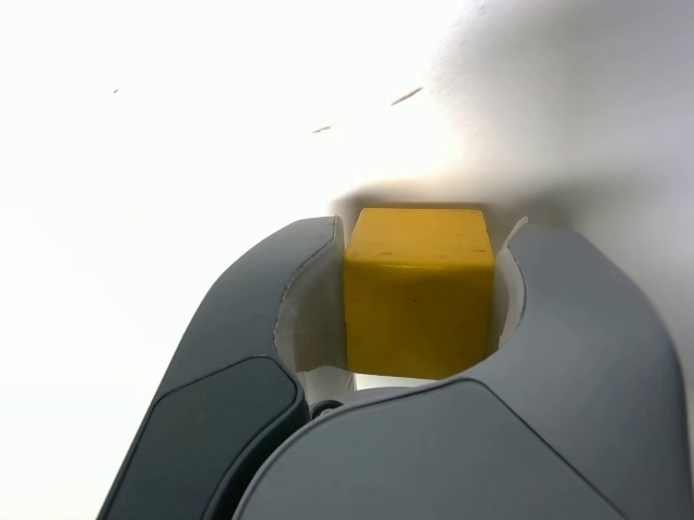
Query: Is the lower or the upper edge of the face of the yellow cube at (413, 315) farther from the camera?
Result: lower
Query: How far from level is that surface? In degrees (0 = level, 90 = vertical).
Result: 2°
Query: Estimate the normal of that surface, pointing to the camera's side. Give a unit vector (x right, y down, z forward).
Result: [-0.16, 0.43, -0.89]
